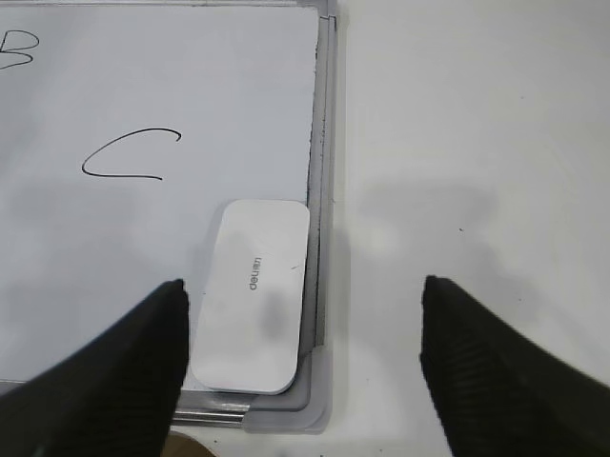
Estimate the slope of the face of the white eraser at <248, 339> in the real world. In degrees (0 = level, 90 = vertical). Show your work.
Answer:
Normal (right, down, forward): (-0.03, -0.44, -0.90)
Up: (-0.01, -0.54, -0.84)
Result: 6°.
